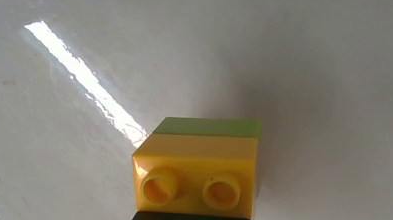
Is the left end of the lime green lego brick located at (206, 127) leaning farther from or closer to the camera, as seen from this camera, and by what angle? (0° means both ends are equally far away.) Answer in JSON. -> {"direction": "farther", "degrees": 4}
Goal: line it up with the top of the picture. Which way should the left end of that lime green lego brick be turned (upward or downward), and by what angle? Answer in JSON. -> {"turn": "down", "degrees": 2}
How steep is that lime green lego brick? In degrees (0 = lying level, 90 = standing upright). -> 4°
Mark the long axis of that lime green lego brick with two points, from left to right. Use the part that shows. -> (153, 125) and (259, 129)
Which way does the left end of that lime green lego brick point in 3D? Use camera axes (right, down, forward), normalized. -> x=-0.99, y=-0.04, z=0.10
